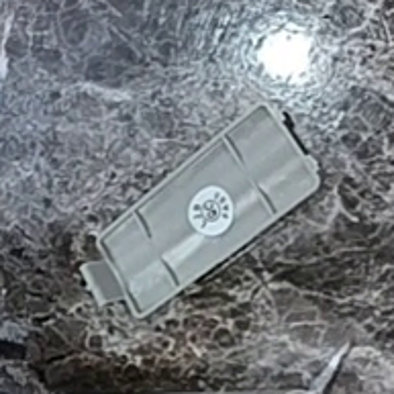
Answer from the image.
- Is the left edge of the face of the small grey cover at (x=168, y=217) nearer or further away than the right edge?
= Further away.
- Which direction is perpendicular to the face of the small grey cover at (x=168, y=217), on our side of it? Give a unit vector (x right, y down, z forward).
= (-0.49, -0.07, -0.87)
